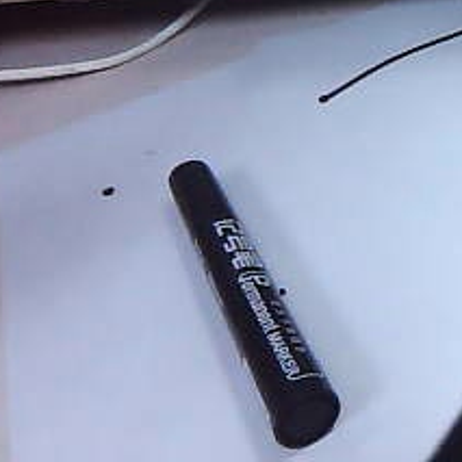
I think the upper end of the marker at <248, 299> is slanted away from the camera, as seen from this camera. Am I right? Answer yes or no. Yes.
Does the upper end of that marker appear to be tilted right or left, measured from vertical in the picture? Left.
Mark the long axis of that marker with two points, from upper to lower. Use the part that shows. <184, 162> and <315, 440>
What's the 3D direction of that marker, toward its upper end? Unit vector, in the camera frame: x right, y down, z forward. [-0.27, -0.53, 0.80]
